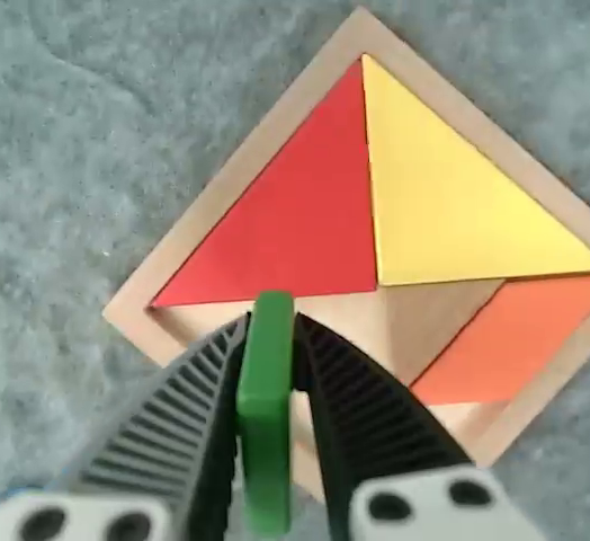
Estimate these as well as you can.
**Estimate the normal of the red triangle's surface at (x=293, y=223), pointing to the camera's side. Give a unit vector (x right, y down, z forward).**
x=-0.03, y=0.08, z=-1.00

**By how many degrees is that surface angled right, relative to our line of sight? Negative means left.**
-2

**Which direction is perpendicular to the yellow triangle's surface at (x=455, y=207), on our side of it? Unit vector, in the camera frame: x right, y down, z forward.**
x=-0.03, y=0.10, z=-1.00

